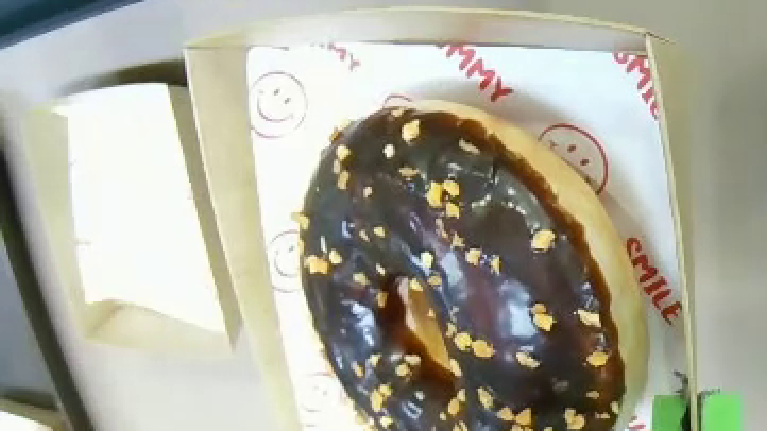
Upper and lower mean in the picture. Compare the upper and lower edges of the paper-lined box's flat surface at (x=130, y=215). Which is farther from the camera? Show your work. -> Normal (right, down, forward): x=-0.45, y=0.34, z=-0.83
Result: lower
